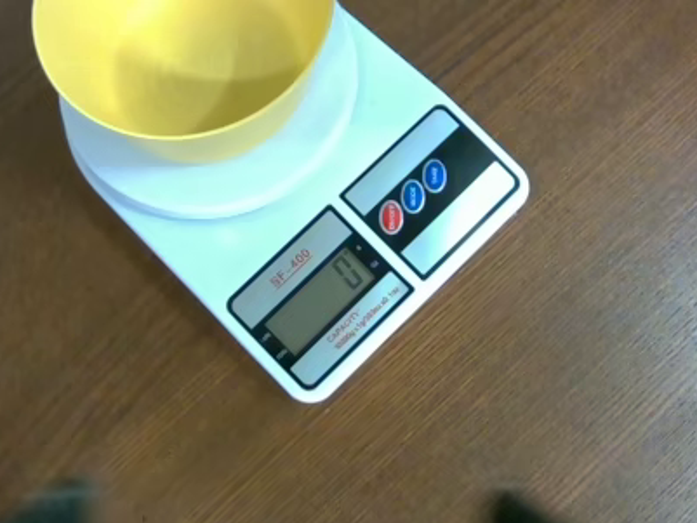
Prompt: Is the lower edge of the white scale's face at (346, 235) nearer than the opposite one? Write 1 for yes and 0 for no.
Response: 1

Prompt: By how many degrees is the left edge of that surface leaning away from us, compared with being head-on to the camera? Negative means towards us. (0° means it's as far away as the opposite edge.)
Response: -5

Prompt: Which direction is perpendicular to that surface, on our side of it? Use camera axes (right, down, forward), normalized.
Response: x=0.09, y=-0.21, z=-0.97

